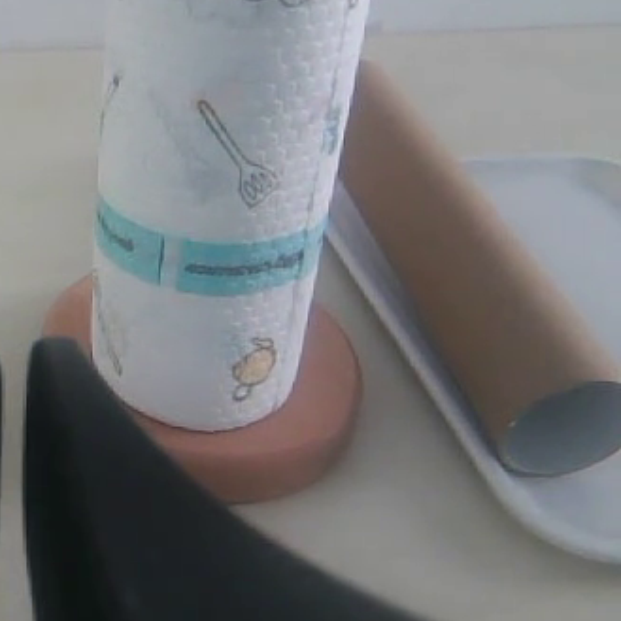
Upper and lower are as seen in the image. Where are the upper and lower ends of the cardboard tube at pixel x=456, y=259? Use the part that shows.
x=340, y=76 and x=587, y=466

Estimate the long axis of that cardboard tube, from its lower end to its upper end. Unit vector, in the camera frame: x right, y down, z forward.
(-0.27, -0.70, 0.67)

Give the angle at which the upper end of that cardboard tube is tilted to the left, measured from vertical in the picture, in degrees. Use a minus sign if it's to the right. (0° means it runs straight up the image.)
32

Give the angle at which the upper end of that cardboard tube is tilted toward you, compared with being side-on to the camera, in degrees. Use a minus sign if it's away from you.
-44

